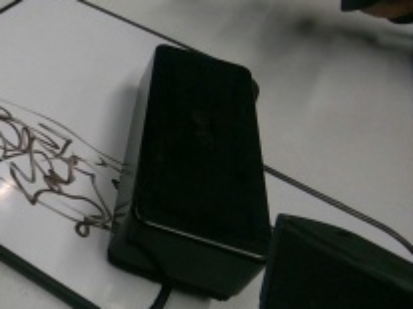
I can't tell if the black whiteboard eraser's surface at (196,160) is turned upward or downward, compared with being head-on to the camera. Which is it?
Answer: Up
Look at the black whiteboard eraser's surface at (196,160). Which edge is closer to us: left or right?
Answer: Left
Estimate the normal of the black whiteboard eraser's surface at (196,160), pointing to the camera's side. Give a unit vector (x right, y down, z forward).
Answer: [0.43, -0.70, -0.57]
